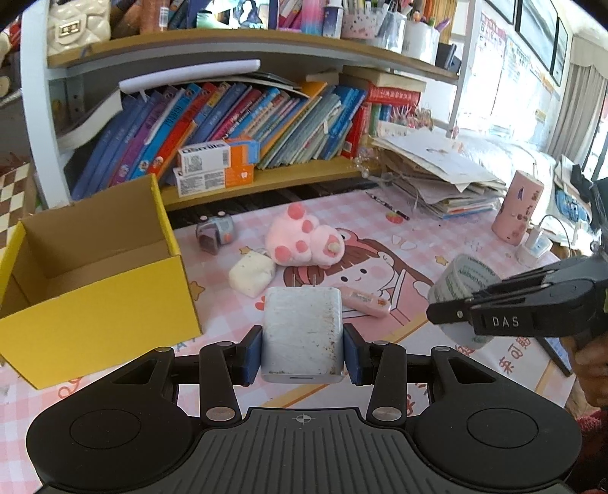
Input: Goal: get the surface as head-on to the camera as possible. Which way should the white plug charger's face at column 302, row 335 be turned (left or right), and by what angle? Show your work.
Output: Normal (right, down, forward): (-0.03, -0.59, -0.81)
Result: Turn it 2 degrees right
